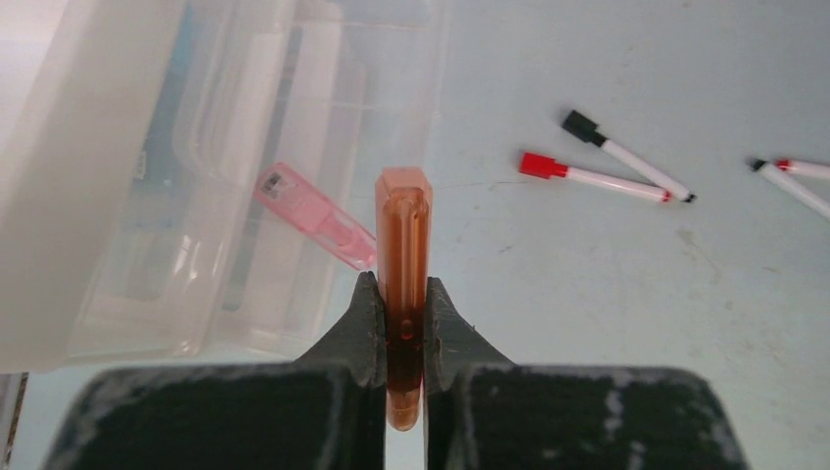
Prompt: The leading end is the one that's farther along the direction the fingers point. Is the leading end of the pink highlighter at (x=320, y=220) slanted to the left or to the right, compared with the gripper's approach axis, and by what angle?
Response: 57° left

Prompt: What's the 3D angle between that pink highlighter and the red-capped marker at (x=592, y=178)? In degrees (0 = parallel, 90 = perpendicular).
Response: 20°

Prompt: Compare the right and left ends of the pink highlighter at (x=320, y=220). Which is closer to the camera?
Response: Right

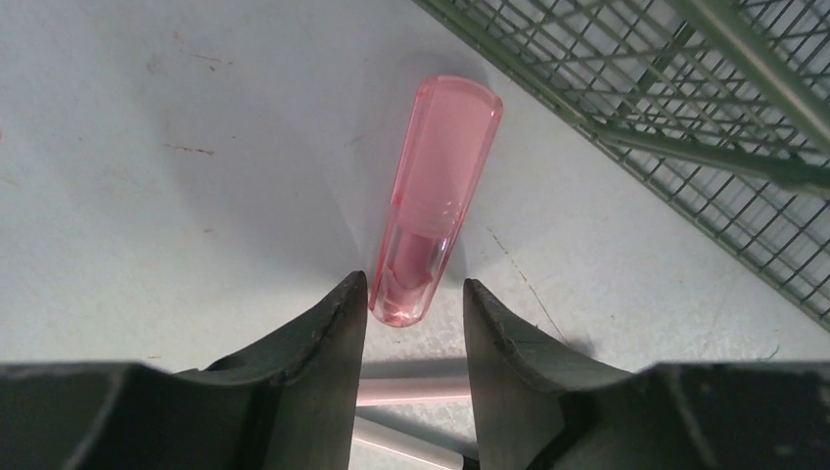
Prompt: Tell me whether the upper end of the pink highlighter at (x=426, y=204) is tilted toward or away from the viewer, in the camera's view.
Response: Toward

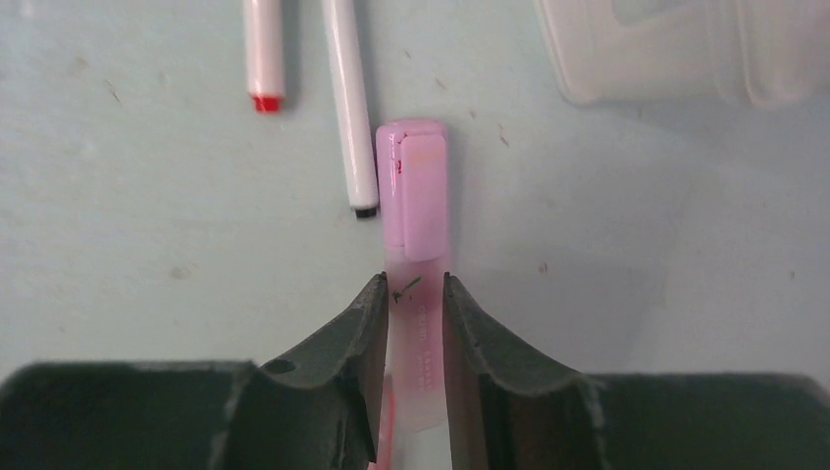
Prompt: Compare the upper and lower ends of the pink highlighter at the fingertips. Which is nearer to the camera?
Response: Upper

